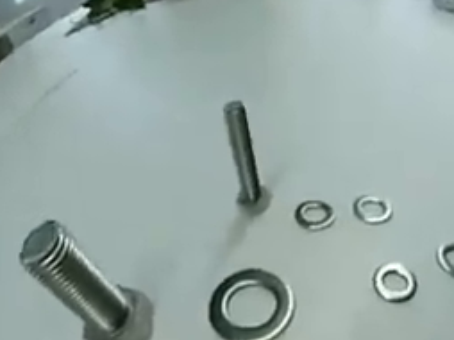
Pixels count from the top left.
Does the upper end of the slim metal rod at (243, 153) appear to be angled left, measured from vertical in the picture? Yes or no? yes
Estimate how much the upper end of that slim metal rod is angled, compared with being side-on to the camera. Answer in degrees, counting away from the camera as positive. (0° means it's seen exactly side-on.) -36
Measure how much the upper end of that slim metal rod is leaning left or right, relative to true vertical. left by 1°
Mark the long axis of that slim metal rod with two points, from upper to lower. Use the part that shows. (232, 102) and (254, 205)
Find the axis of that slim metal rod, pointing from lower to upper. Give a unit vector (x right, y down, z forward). (-0.21, -0.77, -0.61)
